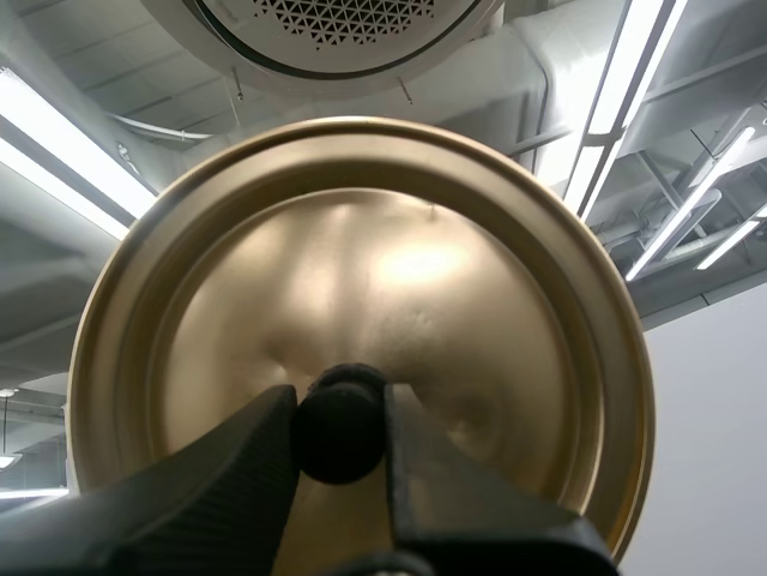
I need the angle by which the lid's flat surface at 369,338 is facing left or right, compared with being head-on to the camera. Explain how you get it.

Normal (right, down, forward): [-0.05, -0.07, -1.00]
Result: 5 degrees left

